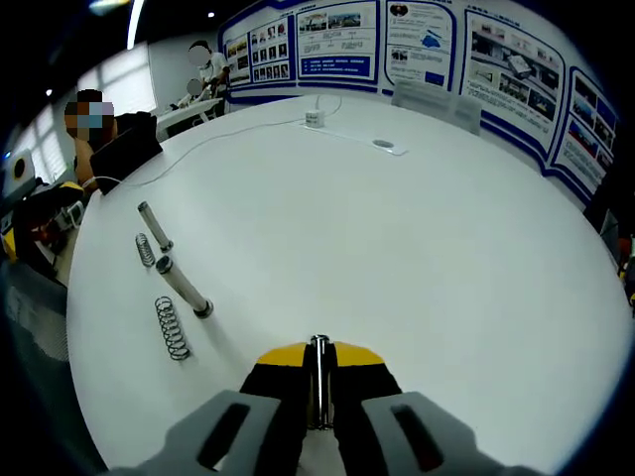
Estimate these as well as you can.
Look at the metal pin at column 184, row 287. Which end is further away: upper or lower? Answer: lower
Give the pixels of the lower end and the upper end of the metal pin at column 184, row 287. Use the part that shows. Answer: column 210, row 314 and column 160, row 259
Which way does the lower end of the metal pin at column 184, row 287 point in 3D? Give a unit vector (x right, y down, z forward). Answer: x=0.01, y=0.68, z=0.73
